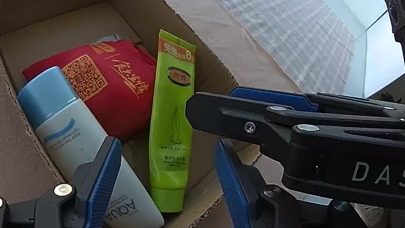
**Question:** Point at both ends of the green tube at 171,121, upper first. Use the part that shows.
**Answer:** 175,30 and 166,212

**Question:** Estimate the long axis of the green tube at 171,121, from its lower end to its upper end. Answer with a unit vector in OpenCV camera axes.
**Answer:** x=0.01, y=-0.97, z=0.23

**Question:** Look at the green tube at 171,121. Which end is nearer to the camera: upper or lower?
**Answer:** Lower.

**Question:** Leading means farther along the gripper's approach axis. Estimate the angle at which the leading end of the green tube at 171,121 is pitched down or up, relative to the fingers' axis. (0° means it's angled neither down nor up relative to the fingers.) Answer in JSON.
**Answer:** {"direction": "up", "degrees": 54}

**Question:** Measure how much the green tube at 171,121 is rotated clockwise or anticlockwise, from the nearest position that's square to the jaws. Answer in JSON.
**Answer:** {"direction": "clockwise", "degrees": 4}

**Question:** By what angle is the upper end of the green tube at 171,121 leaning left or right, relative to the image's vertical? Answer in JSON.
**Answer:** {"direction": "right", "degrees": 3}

